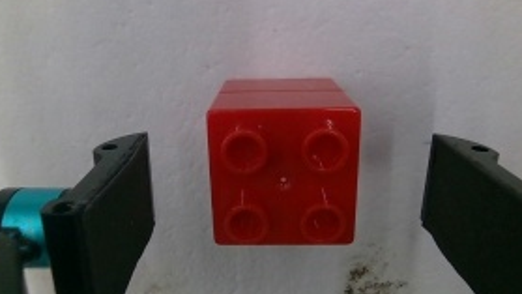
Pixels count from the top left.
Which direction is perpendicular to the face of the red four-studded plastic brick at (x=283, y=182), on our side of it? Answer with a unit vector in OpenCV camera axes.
(-0.01, 0.28, -0.96)
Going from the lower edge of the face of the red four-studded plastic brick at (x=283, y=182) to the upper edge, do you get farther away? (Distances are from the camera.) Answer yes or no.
no
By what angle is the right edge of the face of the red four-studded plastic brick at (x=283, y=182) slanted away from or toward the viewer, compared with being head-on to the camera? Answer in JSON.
{"direction": "away", "degrees": 3}
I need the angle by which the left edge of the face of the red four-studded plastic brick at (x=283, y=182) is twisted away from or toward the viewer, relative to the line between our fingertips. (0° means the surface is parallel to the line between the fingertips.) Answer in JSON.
{"direction": "away", "degrees": 2}
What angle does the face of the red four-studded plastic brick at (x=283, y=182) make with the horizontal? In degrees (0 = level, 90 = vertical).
1°
